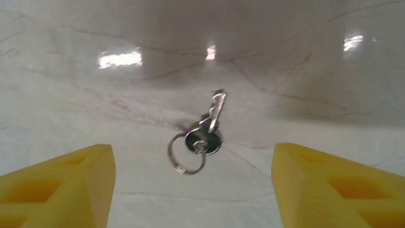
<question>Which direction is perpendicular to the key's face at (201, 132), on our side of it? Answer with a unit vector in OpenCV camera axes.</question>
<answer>[-0.18, 0.61, -0.77]</answer>
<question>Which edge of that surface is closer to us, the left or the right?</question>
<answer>right</answer>
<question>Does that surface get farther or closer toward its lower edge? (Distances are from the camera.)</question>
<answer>farther</answer>
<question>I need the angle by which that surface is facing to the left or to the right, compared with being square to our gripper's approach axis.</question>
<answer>12° left</answer>
